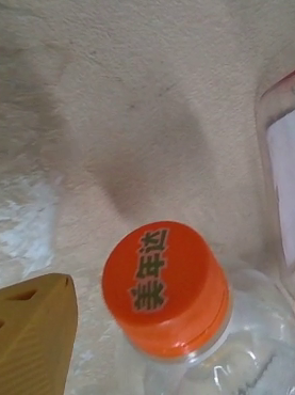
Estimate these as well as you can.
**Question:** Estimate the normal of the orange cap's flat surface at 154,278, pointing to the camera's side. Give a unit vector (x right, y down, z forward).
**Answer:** x=-0.30, y=-0.52, z=-0.80

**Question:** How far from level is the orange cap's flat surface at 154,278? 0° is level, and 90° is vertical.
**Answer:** 83 degrees

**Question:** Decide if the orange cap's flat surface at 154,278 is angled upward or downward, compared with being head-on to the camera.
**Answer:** upward

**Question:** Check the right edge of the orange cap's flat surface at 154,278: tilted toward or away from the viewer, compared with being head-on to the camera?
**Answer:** toward the viewer

